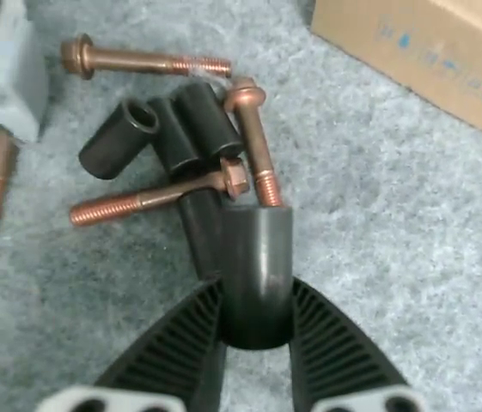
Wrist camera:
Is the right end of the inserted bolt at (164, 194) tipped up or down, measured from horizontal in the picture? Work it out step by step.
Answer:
Ends: right (246, 173); left (70, 219)
Result: up
